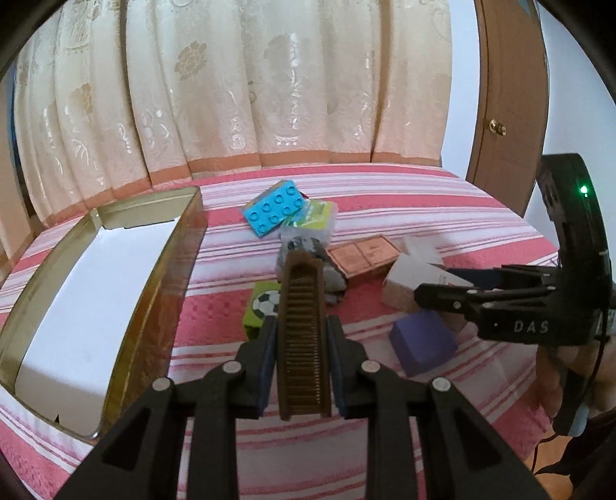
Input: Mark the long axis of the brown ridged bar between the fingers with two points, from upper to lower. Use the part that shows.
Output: <300, 250> and <305, 420>
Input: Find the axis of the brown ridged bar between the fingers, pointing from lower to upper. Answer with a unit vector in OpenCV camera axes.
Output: (-0.05, -0.70, 0.71)
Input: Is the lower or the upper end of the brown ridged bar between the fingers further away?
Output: upper
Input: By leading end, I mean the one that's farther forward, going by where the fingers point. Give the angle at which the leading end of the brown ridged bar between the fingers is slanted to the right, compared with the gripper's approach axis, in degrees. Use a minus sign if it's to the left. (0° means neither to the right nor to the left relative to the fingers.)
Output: -2
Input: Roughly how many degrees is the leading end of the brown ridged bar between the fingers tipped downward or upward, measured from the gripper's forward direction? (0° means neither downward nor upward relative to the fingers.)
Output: up by 33°
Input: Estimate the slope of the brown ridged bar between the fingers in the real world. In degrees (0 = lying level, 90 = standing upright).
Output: 8°
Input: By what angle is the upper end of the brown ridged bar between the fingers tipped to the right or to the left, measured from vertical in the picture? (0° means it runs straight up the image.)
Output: left by 2°
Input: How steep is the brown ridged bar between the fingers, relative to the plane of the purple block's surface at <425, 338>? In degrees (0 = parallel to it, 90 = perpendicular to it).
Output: 8°
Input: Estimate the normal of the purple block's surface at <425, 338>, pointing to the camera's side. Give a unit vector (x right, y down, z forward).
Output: (0.02, -0.80, -0.60)
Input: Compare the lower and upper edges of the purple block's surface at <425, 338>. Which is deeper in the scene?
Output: upper
